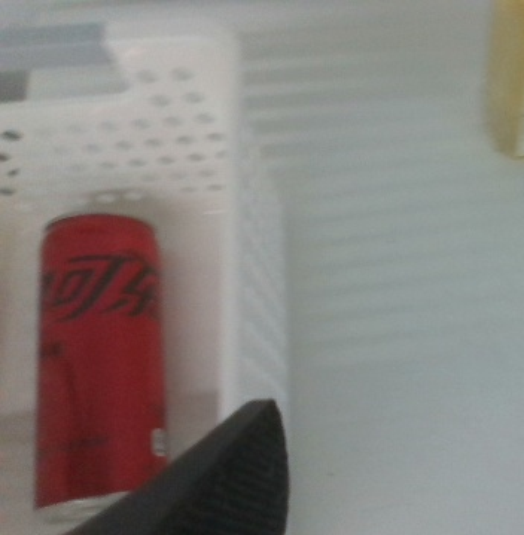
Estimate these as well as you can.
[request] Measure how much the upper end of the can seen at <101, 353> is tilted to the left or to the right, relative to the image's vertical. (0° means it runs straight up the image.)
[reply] right by 1 degree
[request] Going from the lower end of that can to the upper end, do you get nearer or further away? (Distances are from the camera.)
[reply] further away
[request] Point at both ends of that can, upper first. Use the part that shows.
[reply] <103, 214> and <100, 499>
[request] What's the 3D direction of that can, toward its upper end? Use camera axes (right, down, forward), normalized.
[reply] x=-0.07, y=-0.91, z=0.41
